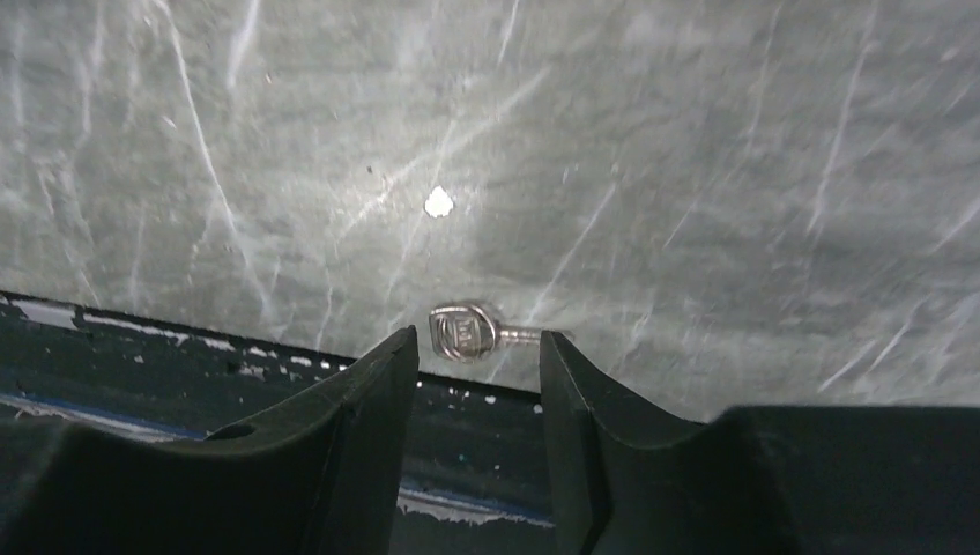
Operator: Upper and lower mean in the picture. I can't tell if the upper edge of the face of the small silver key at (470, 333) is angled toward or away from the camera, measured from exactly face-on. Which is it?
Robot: Toward.
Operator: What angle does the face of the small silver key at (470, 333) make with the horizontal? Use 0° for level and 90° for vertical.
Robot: 1 deg.
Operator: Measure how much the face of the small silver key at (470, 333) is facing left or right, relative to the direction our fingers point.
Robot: 12 deg left.
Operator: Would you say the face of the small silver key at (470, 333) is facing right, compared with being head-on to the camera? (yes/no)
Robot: No.
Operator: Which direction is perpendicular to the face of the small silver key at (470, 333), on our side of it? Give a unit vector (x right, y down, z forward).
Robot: (-0.22, 0.44, -0.87)
